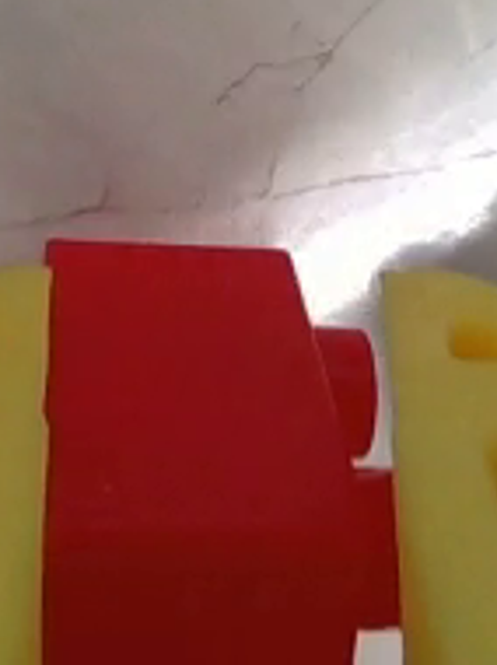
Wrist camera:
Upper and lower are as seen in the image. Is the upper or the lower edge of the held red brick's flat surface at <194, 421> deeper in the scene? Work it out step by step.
Normal (right, down, forward): (0.06, -0.83, -0.55)
Result: upper

